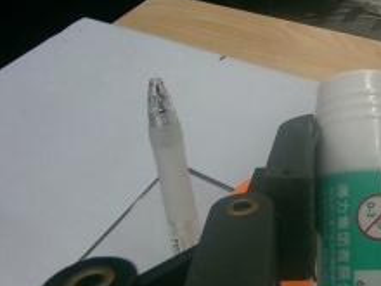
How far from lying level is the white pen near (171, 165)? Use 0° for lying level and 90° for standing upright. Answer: 63°
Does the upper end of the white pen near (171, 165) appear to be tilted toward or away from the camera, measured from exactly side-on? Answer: Toward
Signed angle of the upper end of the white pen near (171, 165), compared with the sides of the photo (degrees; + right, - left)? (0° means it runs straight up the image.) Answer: -11
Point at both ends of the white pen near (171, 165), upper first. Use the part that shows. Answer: (155, 78) and (187, 250)
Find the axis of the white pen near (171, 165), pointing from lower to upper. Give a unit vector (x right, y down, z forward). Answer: x=-0.14, y=-0.92, z=-0.37
